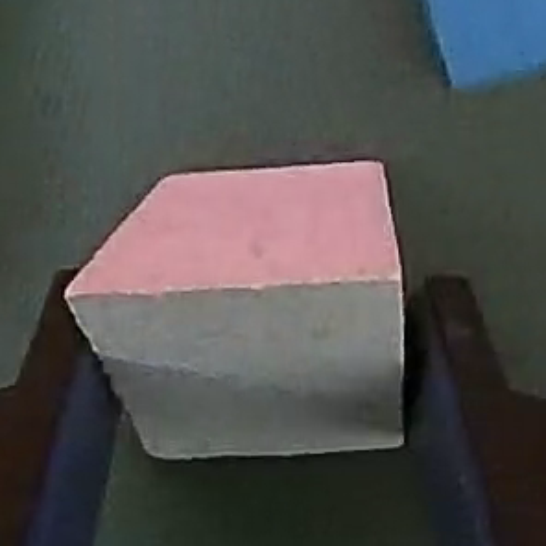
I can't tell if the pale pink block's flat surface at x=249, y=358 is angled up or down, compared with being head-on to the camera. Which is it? down
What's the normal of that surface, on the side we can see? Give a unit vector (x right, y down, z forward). x=-0.03, y=0.66, z=-0.75
